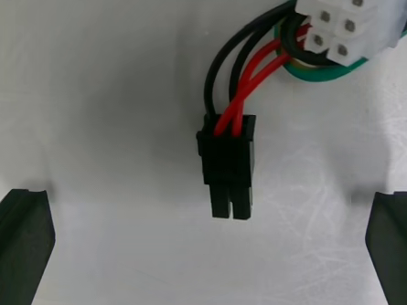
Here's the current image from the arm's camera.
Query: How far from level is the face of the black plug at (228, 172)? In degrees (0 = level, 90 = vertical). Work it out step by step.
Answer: Normal (right, down, forward): (-0.14, 0.60, -0.79)
Up: (-0.02, 0.60, -0.80)
Result: 7 degrees.
